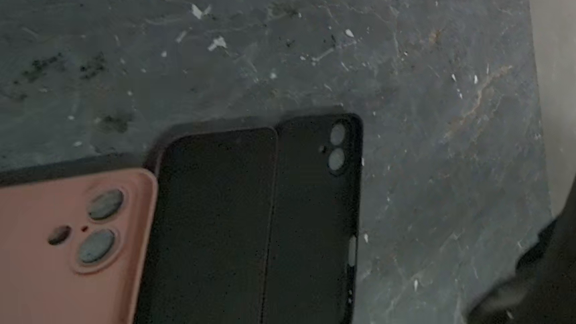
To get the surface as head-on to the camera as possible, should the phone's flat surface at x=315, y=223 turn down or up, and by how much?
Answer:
Turn it 2 degrees down.
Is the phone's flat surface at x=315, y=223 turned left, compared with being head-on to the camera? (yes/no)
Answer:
No.
